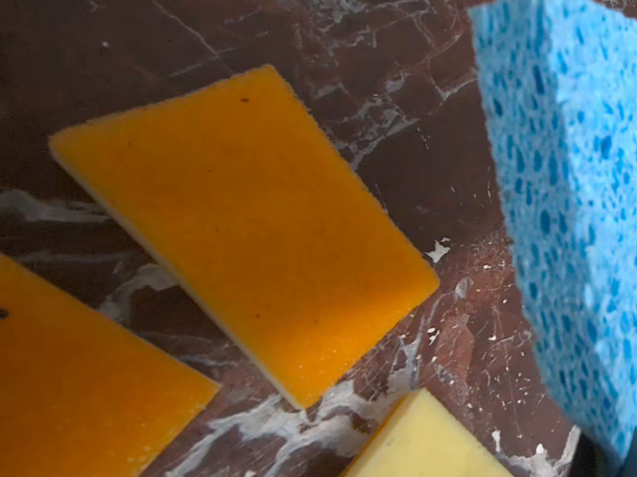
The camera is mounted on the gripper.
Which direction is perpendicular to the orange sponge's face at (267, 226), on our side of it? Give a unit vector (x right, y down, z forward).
(0.21, -0.21, -0.95)

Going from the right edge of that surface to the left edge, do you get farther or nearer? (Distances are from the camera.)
nearer

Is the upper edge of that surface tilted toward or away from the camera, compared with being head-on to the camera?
away

